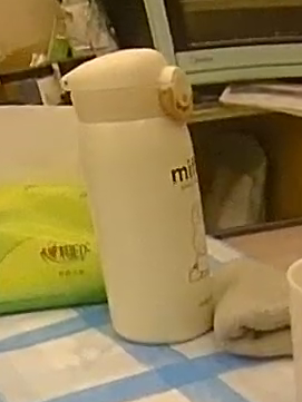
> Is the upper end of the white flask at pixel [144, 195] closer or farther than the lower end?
closer
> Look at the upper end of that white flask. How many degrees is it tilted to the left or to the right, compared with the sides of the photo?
9° left
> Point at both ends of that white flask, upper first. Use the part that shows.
[119, 50] and [163, 342]
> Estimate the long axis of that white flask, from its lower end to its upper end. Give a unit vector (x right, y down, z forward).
(-0.10, -0.96, -0.24)
